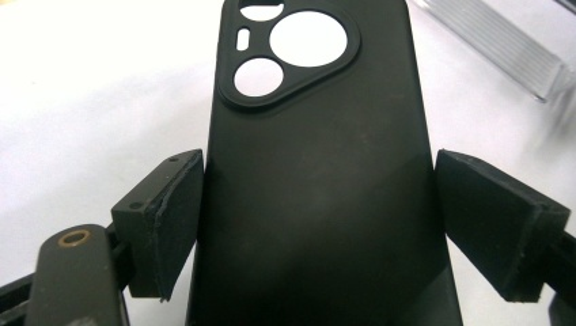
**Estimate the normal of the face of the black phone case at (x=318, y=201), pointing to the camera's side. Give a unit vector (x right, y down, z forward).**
(-0.05, -0.36, -0.93)

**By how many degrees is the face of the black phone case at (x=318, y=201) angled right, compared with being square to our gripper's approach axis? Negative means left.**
-4

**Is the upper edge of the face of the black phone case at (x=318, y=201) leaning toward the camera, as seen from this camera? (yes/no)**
no

